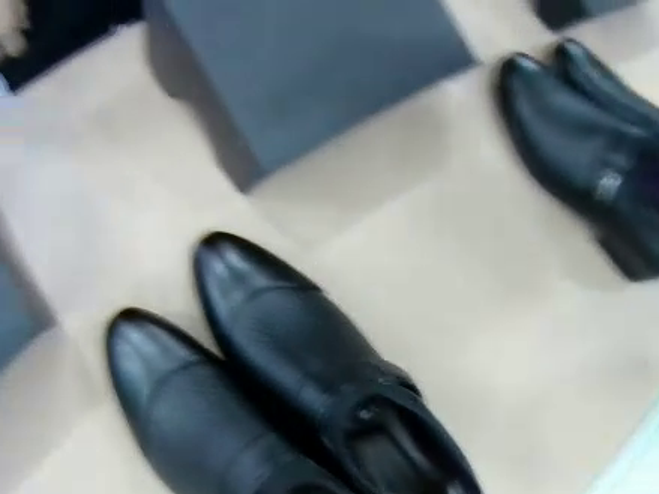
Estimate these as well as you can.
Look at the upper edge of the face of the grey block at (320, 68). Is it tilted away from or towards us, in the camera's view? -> Away from us
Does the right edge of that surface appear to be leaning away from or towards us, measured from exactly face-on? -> Away from us
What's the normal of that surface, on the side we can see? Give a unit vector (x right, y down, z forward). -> [0.31, -0.12, -0.94]
